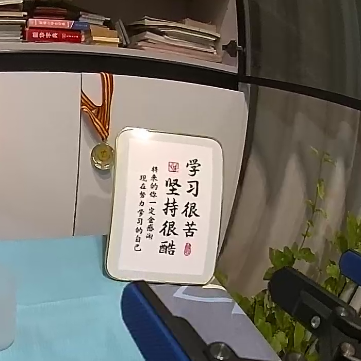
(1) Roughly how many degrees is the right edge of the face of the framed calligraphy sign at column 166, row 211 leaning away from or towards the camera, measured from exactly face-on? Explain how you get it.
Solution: Normal (right, down, forward): [0.30, -0.11, -0.95]
Result: 15 degrees away
